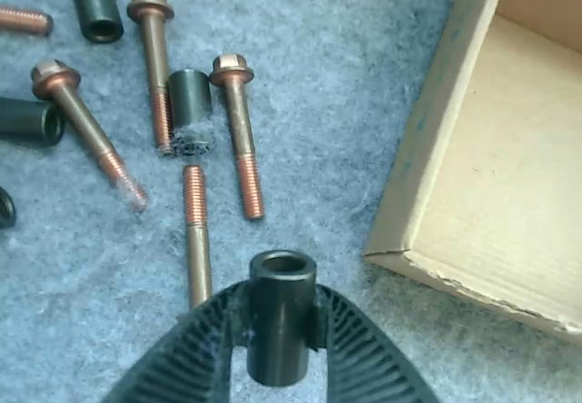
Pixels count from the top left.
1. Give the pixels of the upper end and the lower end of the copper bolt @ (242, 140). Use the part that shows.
(227, 53) and (255, 219)
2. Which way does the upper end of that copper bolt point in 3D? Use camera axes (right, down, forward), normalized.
[-0.17, -0.98, 0.09]
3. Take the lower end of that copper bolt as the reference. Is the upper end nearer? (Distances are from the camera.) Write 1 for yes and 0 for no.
0
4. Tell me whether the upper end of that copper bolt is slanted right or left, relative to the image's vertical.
Left.
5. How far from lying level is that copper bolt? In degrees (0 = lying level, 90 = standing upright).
5 deg.
